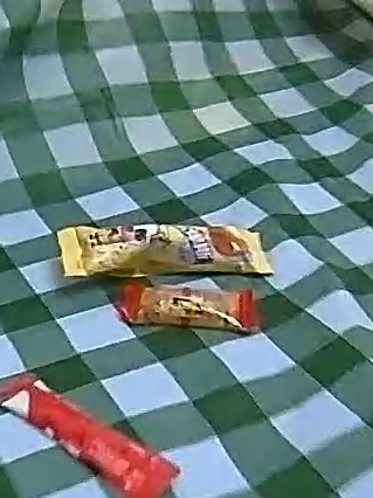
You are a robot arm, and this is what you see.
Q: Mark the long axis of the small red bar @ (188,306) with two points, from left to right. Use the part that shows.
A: (113,302) and (263,311)
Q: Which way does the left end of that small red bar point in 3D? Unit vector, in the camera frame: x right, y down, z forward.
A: [-1.00, -0.04, 0.05]
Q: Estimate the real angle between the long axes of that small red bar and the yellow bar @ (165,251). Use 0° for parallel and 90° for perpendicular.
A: 18°
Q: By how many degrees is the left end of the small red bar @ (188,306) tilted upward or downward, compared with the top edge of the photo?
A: up by 4°
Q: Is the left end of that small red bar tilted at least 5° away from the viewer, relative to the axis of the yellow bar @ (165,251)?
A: yes
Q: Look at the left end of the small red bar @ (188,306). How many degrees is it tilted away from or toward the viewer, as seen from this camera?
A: away by 3°
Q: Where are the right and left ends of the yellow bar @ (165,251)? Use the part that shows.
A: (272,250) and (58,255)
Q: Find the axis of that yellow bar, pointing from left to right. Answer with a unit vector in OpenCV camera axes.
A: [0.97, -0.03, 0.25]
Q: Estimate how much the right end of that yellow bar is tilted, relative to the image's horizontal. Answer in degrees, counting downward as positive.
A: -1
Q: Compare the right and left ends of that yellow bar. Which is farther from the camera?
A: right
